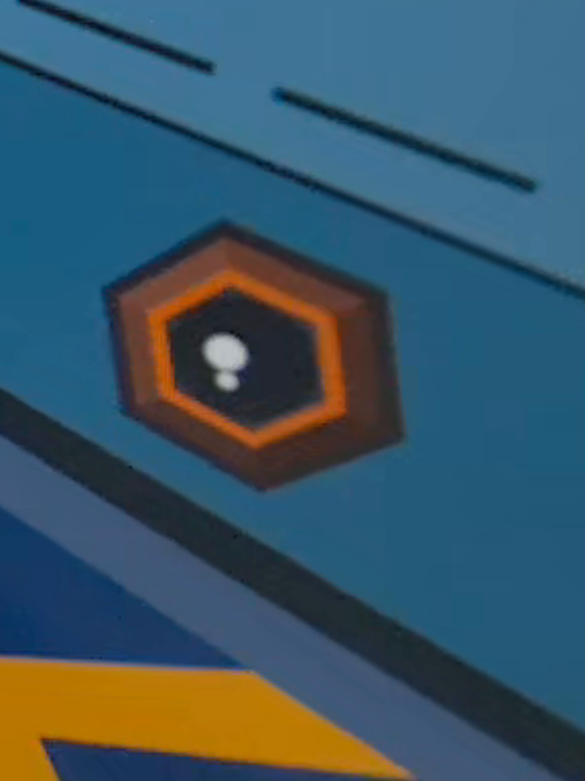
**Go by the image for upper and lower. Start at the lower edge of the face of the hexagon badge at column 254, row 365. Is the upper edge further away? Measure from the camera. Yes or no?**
no

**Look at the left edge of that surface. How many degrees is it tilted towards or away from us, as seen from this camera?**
away by 35°

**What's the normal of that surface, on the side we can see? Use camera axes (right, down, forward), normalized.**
(-0.53, 0.35, -0.77)

